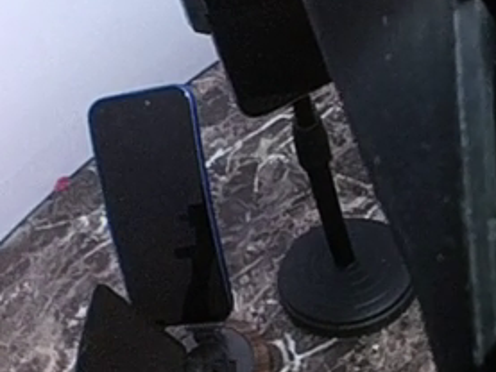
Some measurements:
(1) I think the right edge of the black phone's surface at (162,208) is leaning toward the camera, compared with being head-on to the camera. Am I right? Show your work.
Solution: Normal (right, down, forward): x=-0.24, y=0.28, z=-0.93
Result: Yep.
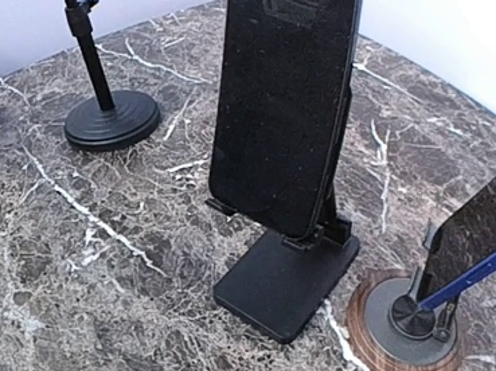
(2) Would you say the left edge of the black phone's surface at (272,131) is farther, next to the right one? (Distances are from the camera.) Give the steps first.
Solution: Normal (right, down, forward): x=-0.47, y=0.25, z=-0.85
Result: Yep.
